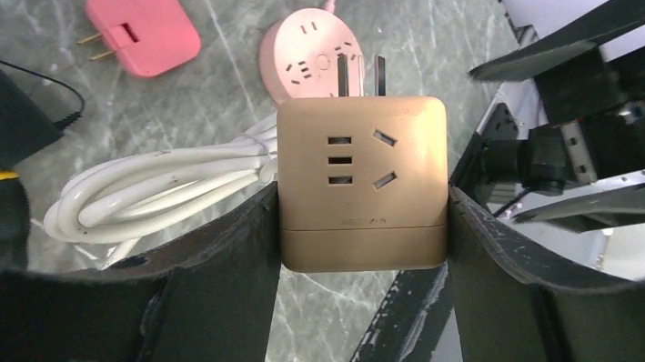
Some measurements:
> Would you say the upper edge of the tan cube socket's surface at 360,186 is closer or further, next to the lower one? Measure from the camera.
Closer
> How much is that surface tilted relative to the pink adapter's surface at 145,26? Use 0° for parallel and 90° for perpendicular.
39°
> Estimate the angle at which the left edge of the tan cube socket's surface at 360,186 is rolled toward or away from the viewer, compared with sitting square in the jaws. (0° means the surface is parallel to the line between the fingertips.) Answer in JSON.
{"direction": "toward", "degrees": 4}
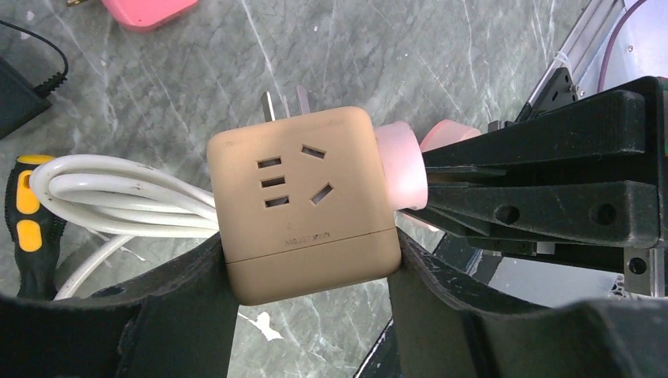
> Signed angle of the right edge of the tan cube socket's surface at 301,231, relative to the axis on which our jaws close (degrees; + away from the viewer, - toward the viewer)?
2
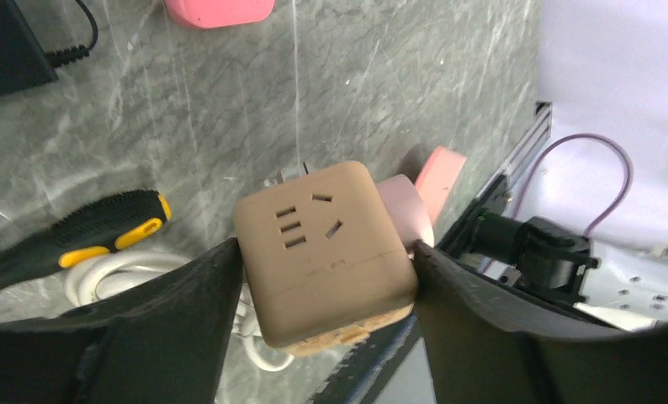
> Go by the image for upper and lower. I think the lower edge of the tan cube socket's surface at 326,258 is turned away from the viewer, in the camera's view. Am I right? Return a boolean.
False
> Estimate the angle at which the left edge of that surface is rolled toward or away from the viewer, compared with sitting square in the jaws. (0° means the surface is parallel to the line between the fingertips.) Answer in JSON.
{"direction": "away", "degrees": 2}
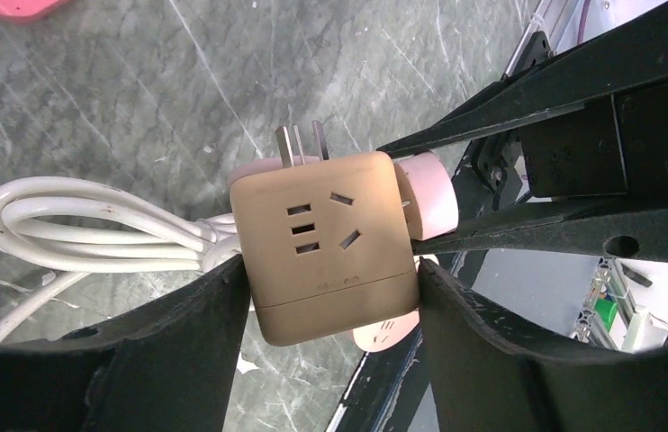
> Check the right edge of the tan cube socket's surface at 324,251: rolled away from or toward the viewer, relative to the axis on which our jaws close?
Away
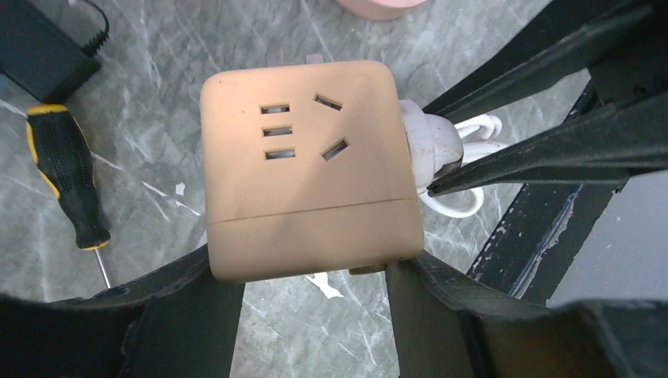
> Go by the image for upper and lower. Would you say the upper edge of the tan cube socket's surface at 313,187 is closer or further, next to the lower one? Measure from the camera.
Further
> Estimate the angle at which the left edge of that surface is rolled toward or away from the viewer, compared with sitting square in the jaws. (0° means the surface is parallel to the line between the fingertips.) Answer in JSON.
{"direction": "toward", "degrees": 5}
